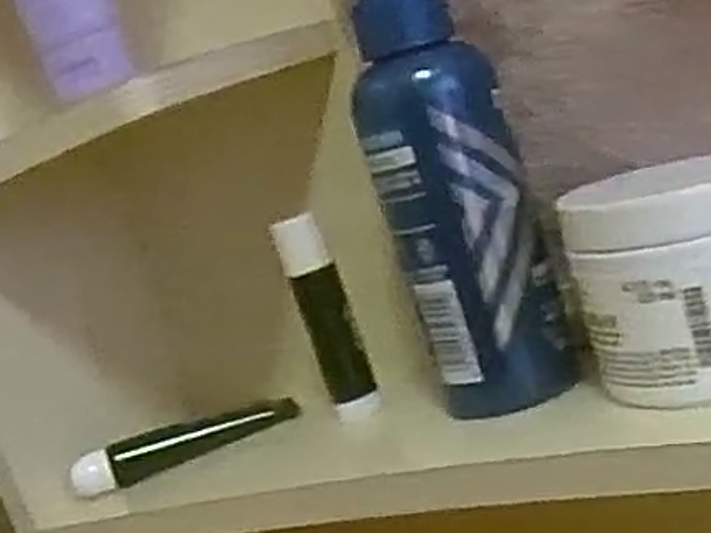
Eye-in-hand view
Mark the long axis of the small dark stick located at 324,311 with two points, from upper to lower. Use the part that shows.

289,215 and 360,407

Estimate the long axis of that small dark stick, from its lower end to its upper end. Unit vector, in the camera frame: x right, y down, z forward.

[-0.34, -0.93, -0.14]

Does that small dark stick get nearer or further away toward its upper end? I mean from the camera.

nearer

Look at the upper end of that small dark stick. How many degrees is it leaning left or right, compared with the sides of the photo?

left by 20 deg

